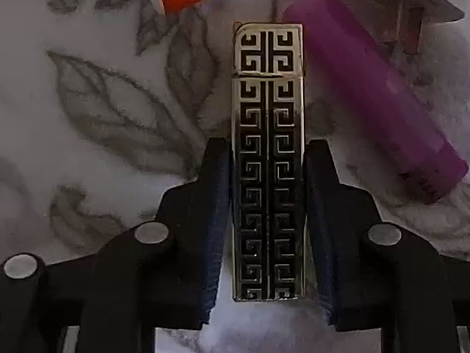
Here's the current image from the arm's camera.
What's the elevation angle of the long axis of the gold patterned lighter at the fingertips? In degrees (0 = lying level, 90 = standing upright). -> 2°
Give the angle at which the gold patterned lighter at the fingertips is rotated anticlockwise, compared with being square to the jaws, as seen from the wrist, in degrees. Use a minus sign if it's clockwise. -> -1
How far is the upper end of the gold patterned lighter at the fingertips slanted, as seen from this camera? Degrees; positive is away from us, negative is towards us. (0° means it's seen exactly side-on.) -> -5
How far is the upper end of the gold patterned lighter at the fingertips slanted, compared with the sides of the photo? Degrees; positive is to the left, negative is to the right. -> -1
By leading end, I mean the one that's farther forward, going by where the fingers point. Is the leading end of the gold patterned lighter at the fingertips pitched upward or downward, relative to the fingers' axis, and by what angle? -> 62° upward
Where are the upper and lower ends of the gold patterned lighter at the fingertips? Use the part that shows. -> column 268, row 23 and column 265, row 301
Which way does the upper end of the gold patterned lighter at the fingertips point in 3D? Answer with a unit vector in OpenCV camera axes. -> [0.02, -0.99, -0.10]
